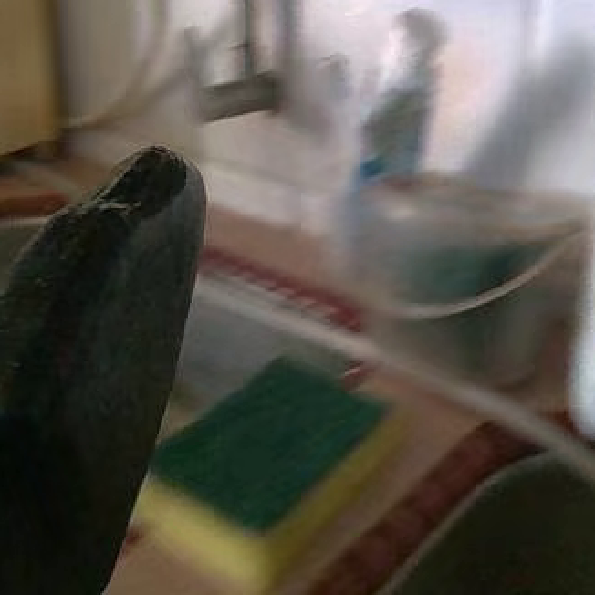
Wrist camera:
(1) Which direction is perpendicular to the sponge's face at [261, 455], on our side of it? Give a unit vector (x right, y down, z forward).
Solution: [-0.07, -0.87, -0.48]
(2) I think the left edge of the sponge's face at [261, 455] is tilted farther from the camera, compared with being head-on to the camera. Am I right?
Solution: yes
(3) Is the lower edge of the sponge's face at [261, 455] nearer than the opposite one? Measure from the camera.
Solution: yes
